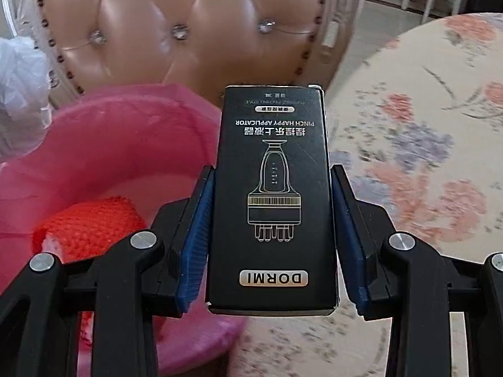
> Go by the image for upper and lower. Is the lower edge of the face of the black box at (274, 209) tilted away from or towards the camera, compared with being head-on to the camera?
towards
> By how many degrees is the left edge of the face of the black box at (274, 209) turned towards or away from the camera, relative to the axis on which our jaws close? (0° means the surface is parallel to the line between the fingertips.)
0 degrees
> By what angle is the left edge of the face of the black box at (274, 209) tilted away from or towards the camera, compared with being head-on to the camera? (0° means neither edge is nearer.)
0 degrees
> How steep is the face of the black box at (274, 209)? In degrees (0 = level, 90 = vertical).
12 degrees
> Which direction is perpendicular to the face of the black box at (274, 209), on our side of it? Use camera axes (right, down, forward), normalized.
[-0.05, -0.41, -0.91]
